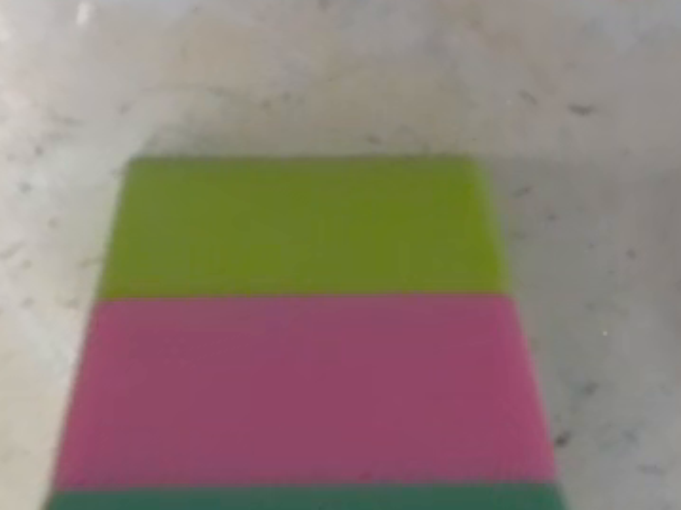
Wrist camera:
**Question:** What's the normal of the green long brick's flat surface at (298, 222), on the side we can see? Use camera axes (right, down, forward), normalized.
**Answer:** (0.02, -0.80, -0.60)

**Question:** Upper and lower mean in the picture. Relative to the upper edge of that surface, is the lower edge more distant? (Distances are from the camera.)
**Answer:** No

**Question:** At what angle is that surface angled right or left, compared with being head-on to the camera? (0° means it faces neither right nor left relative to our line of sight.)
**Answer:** 1 degree right

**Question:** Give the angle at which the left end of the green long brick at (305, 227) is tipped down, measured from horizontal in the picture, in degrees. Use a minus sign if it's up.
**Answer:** -1

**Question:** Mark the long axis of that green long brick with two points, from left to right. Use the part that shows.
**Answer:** (101, 223) and (507, 231)

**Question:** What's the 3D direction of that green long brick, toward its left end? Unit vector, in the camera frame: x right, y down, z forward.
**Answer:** (-1.00, -0.02, -0.01)

